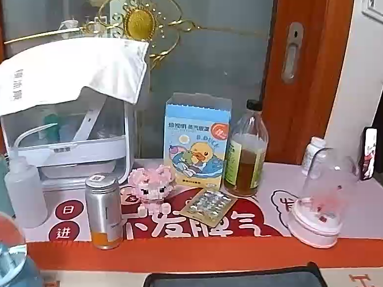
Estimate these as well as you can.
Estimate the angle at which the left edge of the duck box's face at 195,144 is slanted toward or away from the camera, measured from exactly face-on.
Away by 6°
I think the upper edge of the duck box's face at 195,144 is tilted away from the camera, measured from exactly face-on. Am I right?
Nope
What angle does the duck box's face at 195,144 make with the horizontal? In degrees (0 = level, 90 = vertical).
89°
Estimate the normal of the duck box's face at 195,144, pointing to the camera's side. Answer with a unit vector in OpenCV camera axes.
x=-0.11, y=0.37, z=-0.92
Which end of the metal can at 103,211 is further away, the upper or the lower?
Lower
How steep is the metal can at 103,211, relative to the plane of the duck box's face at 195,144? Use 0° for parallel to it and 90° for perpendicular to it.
6°
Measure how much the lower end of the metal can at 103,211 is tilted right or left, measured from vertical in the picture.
Right by 6°
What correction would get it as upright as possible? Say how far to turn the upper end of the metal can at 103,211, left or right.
0°
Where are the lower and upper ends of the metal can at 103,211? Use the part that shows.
108,249 and 99,173
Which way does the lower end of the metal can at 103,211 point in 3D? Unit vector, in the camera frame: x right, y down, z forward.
x=-0.05, y=0.96, z=0.27
